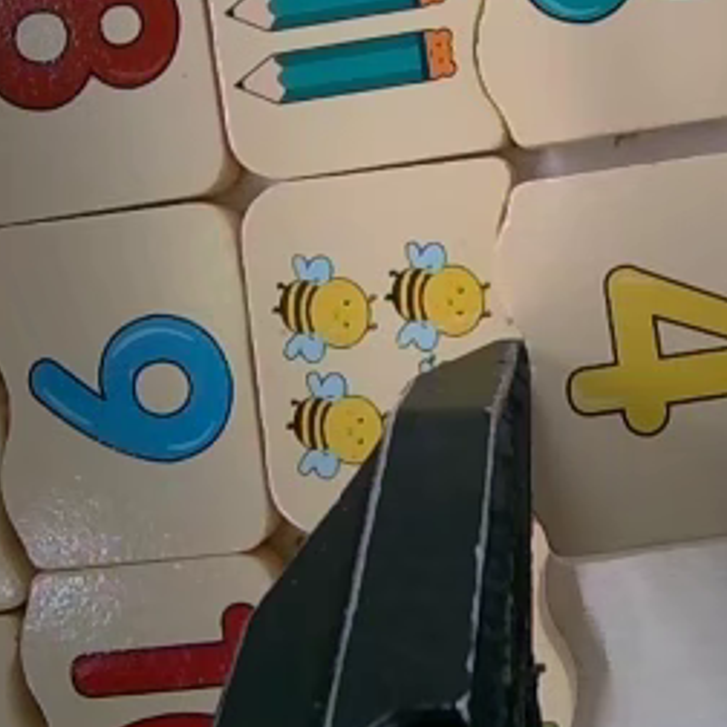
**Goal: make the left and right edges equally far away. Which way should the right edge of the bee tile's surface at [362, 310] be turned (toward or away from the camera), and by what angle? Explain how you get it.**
Normal (right, down, forward): (-0.26, 0.09, -0.96)
Result: turn it away from the camera by 15 degrees

